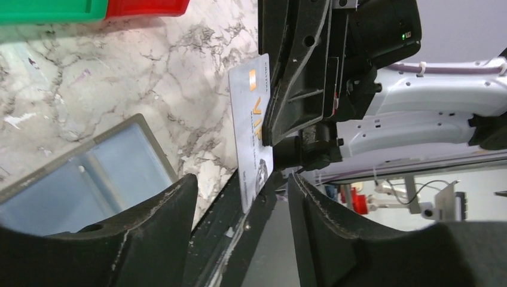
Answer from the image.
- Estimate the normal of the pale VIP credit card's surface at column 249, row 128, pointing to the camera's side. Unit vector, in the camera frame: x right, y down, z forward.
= [0.91, 0.11, -0.39]
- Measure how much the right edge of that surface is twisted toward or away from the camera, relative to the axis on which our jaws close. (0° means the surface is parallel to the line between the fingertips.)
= 66 degrees away.
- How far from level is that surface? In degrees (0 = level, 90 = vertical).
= 17 degrees.
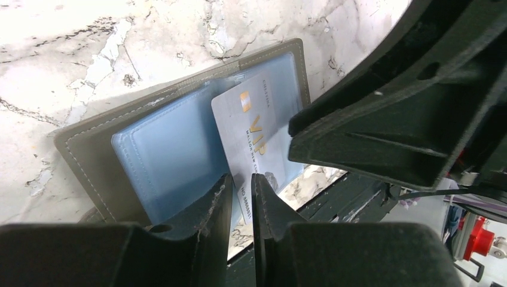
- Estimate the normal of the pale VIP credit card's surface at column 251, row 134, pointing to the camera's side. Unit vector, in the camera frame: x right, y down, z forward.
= [0.71, 0.21, -0.68]
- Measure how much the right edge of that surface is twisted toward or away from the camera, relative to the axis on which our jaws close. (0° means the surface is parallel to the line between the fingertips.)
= 45 degrees away.
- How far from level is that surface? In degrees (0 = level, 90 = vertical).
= 6 degrees.
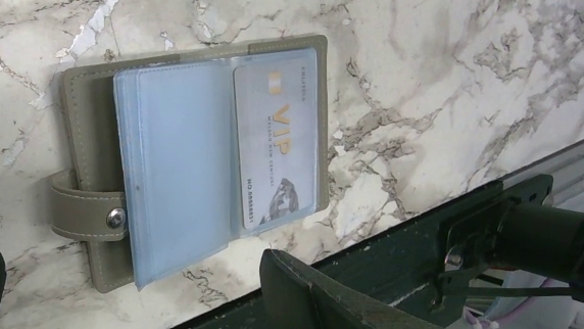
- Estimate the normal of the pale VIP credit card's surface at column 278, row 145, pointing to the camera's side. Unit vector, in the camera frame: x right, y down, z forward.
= [0.74, 0.16, -0.65]
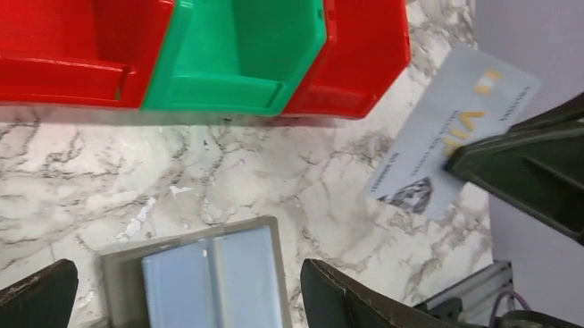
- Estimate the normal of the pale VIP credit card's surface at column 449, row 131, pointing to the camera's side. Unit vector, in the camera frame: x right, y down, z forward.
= [0.20, 0.36, -0.91]
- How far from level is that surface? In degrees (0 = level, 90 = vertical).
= 45 degrees.
